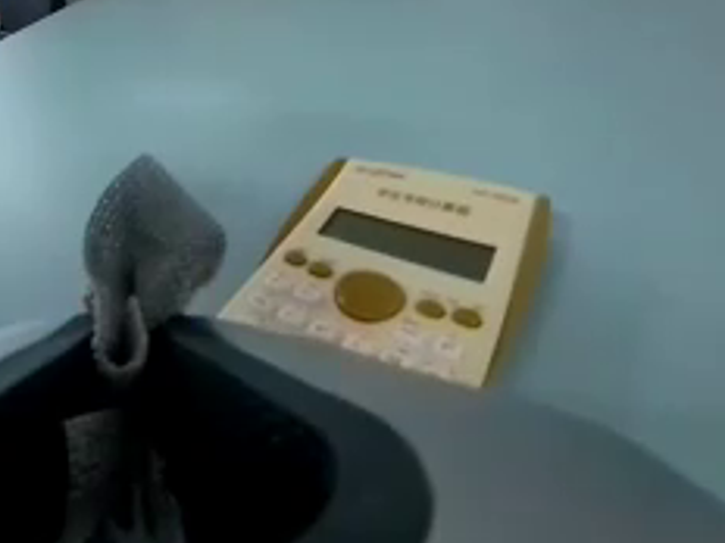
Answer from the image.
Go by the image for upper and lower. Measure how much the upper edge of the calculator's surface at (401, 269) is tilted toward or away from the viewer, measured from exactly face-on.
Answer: 38 deg away from the viewer
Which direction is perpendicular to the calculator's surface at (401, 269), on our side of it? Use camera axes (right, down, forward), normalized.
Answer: (-0.08, -0.62, -0.78)
